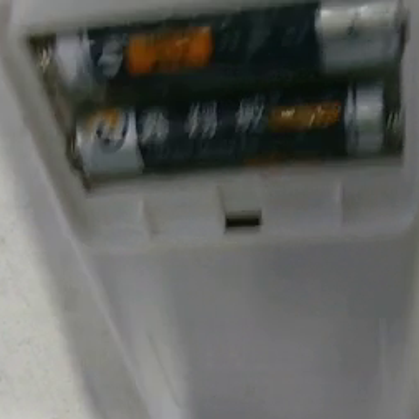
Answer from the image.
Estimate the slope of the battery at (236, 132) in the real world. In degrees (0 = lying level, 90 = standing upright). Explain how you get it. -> Ends: right (400, 114); left (70, 151)
Axis, left to right (right, down, forward): [0.95, -0.10, -0.29]
Up: [-0.19, 0.52, -0.83]
Result: 0°.
